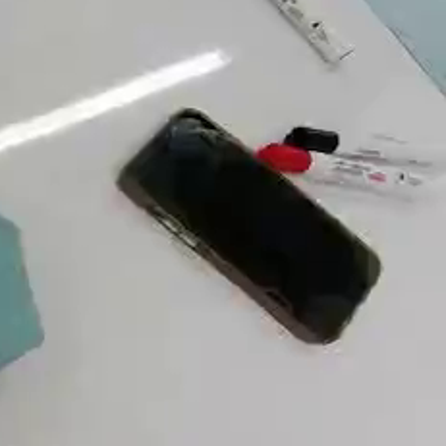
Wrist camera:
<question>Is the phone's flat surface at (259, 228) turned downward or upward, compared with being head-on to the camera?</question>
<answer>up</answer>
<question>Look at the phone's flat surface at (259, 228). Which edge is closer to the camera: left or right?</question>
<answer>left</answer>
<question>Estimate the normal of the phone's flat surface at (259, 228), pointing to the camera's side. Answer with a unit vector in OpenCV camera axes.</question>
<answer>(0.58, -0.33, -0.74)</answer>
